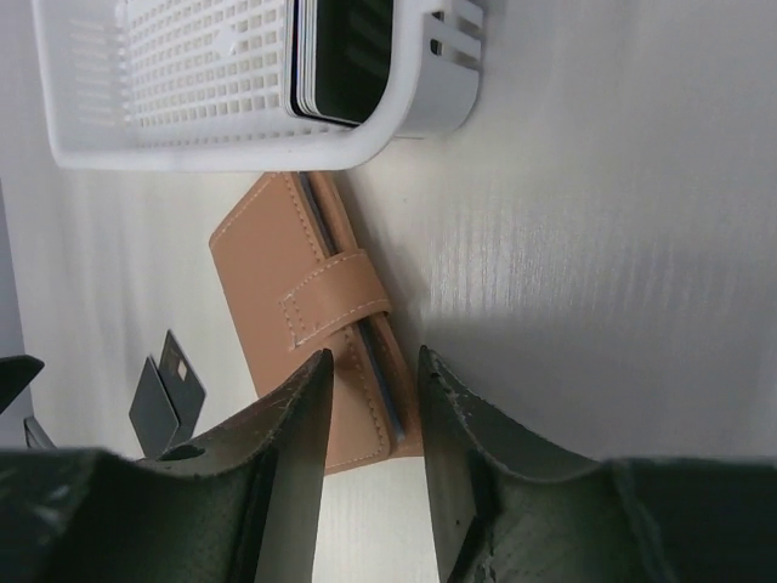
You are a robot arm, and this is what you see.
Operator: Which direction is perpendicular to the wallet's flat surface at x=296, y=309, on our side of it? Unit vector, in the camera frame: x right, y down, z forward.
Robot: [-0.69, 0.11, -0.72]
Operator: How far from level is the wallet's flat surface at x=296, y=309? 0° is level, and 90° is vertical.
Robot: 1 degree.
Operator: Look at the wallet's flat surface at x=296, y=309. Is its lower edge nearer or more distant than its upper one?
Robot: More distant.
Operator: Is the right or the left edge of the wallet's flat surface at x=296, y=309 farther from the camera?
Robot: The left edge.
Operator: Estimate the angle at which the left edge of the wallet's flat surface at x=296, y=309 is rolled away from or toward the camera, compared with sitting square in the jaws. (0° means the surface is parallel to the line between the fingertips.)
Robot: Away from the camera by 44 degrees.
